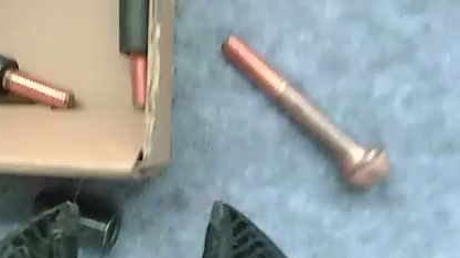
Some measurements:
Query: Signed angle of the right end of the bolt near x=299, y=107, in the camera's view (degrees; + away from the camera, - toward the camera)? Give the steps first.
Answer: Ends: right x=380, y=181; left x=226, y=40
Axis, left to right (right, down, forward): x=0.68, y=0.71, z=-0.19
Result: -8
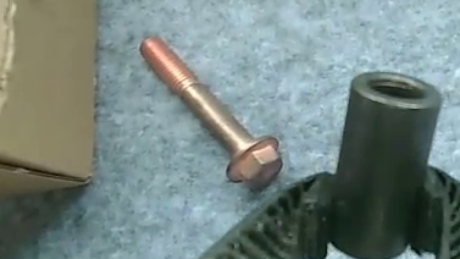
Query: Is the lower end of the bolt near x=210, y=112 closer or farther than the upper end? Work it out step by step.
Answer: Ends: lower x=271, y=181; upper x=145, y=38
Axis, upper to lower (right, down, forward): x=0.55, y=0.65, z=-0.53
Result: Closer
